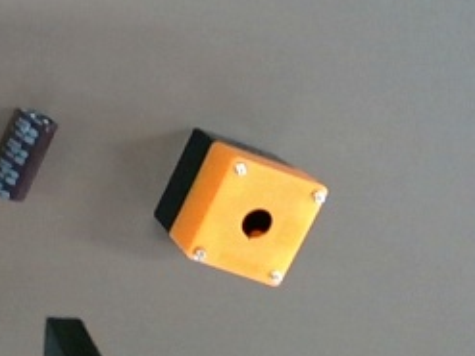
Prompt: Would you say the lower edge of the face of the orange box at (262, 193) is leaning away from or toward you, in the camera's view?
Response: away from me

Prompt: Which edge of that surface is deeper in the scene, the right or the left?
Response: the right edge

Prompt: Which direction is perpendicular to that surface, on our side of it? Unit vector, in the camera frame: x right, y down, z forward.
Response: [0.42, 0.34, -0.84]

